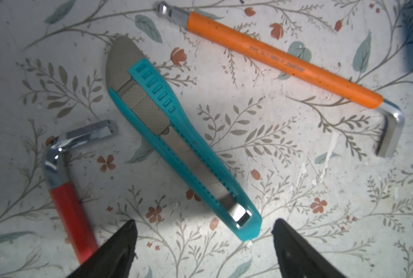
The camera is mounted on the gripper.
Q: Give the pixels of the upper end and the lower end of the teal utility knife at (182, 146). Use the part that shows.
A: (104, 46) and (254, 238)
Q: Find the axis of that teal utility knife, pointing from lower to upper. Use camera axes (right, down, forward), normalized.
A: x=-0.61, y=-0.77, z=-0.18
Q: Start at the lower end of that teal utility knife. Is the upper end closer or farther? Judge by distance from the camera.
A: Closer
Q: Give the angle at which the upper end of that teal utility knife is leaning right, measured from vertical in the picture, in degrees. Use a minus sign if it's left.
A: -38
